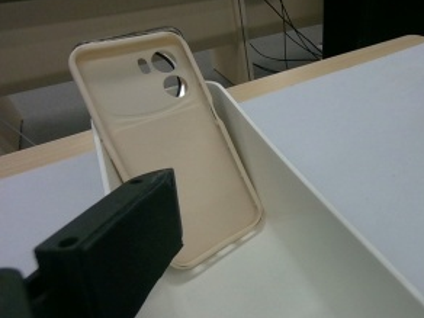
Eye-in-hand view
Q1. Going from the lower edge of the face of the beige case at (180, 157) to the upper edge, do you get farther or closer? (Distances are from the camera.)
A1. farther

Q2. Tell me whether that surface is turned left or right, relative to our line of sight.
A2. right

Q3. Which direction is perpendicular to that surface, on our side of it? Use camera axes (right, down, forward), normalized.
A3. [0.23, -0.15, -0.96]

